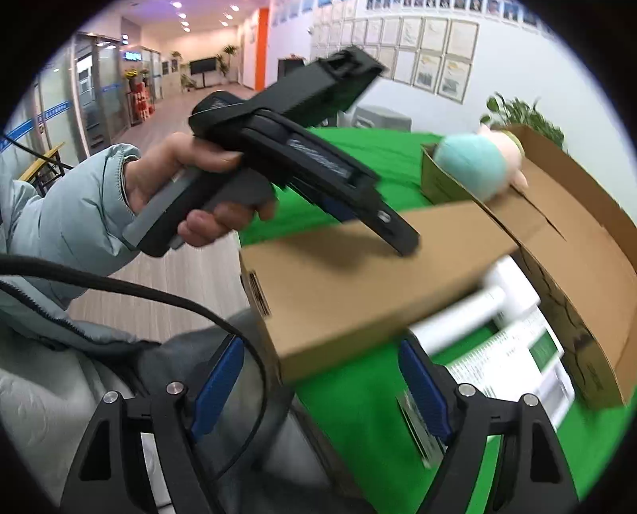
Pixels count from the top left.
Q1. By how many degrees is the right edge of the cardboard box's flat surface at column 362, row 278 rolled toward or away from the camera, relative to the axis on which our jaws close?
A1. Away by 5°

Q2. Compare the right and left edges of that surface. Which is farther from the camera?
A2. Right

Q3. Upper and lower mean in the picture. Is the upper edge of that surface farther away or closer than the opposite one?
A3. Farther away

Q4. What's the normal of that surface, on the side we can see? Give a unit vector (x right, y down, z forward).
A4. [0.08, -0.65, -0.75]

